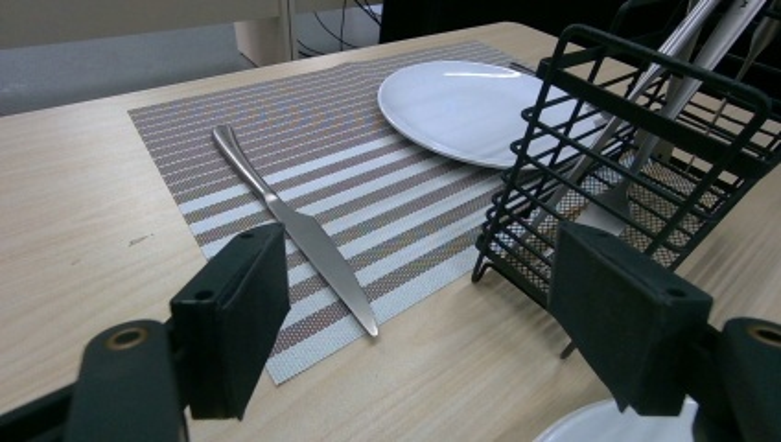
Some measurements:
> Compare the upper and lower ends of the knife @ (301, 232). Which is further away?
the upper end
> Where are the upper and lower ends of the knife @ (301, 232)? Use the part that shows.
(211, 131) and (385, 326)
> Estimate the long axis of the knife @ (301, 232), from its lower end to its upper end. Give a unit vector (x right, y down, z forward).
x=-0.64, y=-0.57, z=0.52
